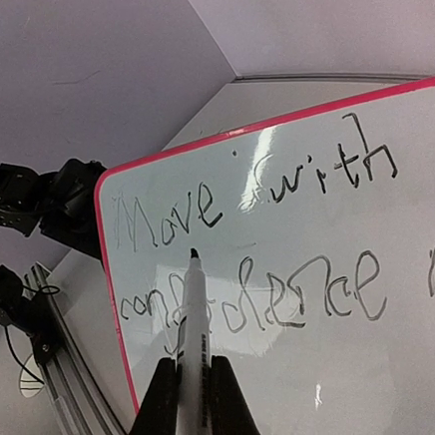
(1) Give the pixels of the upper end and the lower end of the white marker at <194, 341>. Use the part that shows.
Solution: <196, 249> and <193, 434>
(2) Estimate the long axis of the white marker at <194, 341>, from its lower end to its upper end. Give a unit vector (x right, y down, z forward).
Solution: [-0.04, -0.51, 0.86]
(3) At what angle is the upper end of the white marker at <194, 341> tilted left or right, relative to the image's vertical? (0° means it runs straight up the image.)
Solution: 1 degree right.
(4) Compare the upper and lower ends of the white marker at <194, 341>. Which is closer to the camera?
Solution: Lower.
